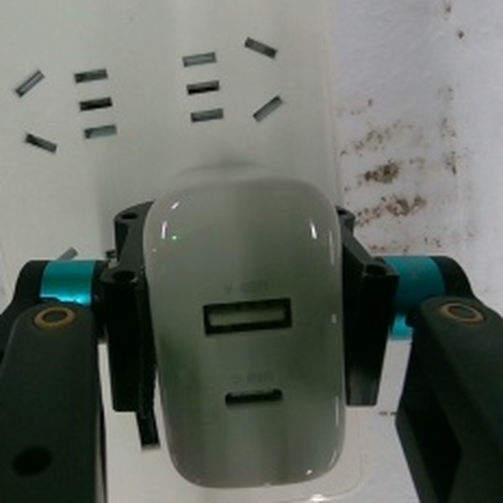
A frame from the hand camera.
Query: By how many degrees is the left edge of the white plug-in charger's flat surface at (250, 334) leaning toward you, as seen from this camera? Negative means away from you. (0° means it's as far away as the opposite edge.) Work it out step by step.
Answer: Normal (right, down, forward): (0.13, 0.16, -0.98)
Result: 7
